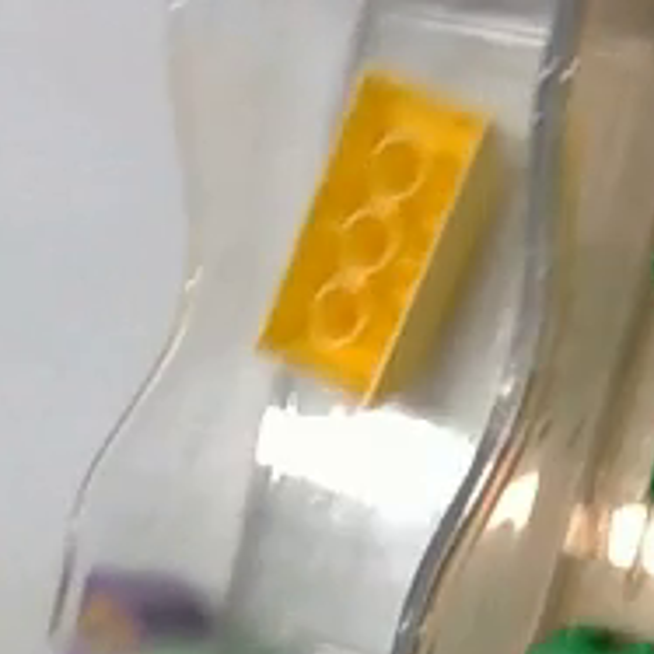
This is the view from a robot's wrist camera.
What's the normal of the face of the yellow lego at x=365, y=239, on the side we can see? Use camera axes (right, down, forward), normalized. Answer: x=-0.34, y=-0.13, z=-0.93
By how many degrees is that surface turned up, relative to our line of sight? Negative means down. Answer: 11
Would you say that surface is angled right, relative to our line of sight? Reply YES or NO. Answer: NO
